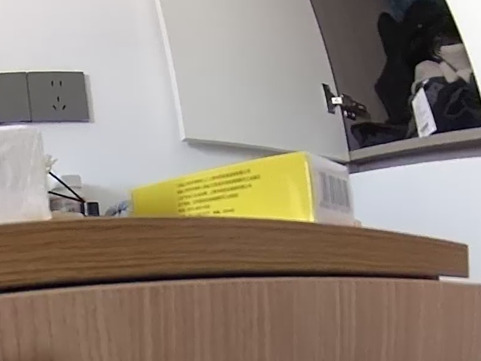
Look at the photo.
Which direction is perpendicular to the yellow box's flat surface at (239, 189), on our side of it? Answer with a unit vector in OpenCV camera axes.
(-0.63, -0.11, -0.77)
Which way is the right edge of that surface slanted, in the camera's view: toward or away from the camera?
toward
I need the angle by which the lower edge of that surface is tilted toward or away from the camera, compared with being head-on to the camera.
toward by 7°
